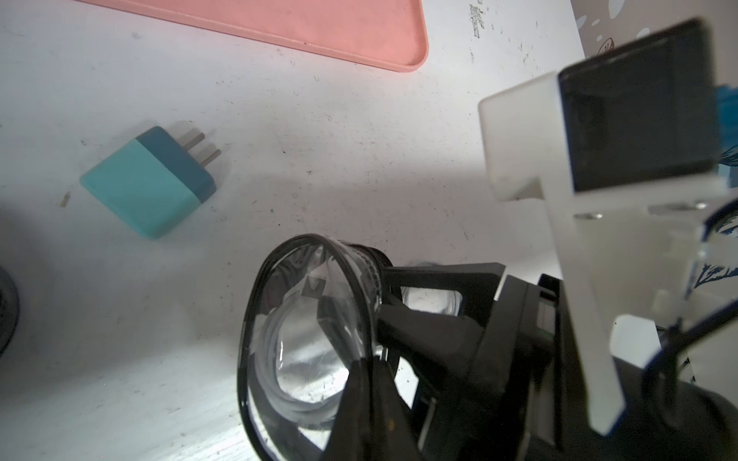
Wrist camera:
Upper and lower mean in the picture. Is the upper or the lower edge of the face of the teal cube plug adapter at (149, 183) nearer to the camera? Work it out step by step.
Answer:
Normal (right, down, forward): [0.42, -0.12, -0.90]
Result: lower
